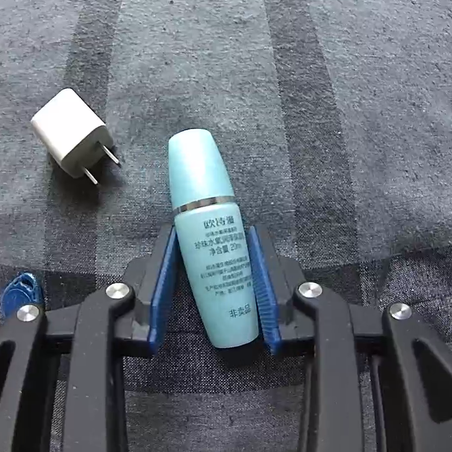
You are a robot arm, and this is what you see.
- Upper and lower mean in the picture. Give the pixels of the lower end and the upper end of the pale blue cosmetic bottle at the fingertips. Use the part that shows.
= (x=235, y=346) and (x=186, y=130)
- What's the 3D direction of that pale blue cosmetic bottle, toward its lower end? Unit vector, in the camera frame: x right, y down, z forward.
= [0.23, 0.97, -0.11]
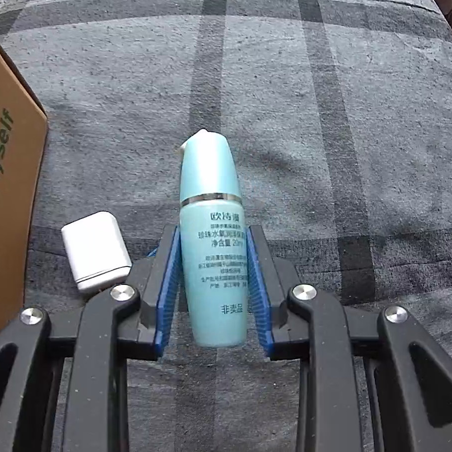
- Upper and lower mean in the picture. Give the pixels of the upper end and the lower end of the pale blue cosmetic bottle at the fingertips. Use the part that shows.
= (x=205, y=129) and (x=222, y=348)
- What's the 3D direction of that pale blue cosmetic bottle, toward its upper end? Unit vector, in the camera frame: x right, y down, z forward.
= [-0.08, -0.96, 0.26]
